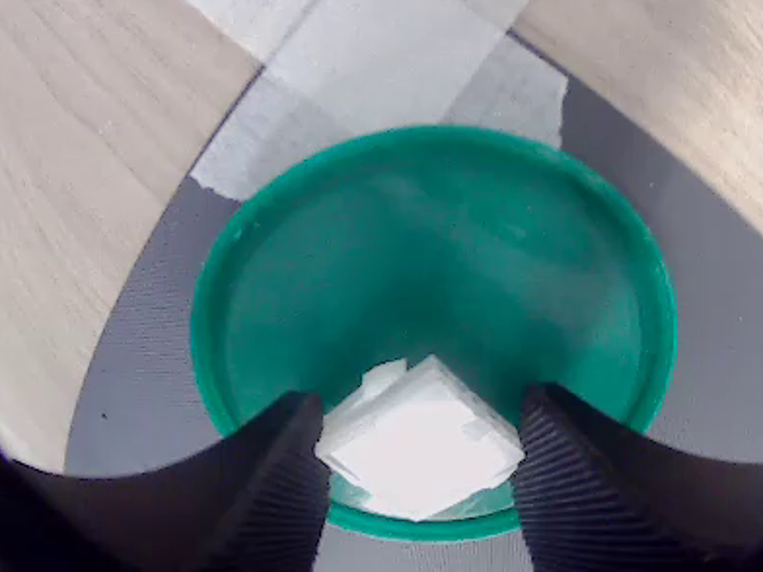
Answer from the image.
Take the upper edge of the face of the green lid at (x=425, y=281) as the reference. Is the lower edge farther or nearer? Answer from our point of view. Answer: farther
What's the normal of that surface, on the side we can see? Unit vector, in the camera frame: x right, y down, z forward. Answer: [-0.04, 0.17, -0.98]
